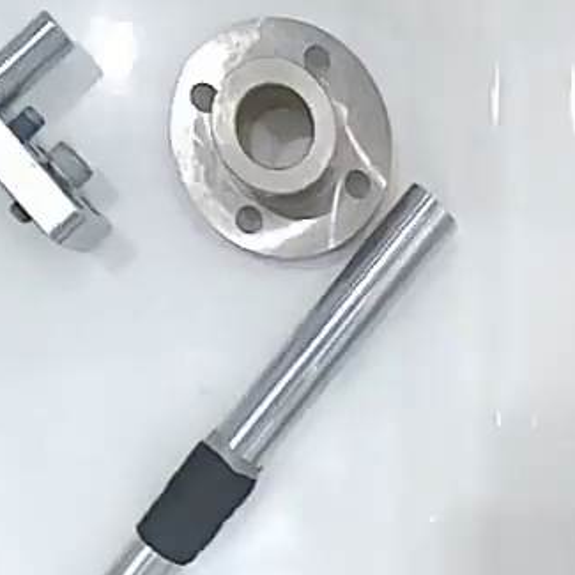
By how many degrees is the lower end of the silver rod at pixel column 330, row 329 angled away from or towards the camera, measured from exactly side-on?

Away by 4 degrees.

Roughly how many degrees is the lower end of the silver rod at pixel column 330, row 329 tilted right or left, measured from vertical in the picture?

Left by 39 degrees.

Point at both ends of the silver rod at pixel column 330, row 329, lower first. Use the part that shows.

column 227, row 459 and column 435, row 199

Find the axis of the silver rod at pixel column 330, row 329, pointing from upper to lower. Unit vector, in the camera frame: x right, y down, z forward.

[-0.62, 0.78, 0.06]

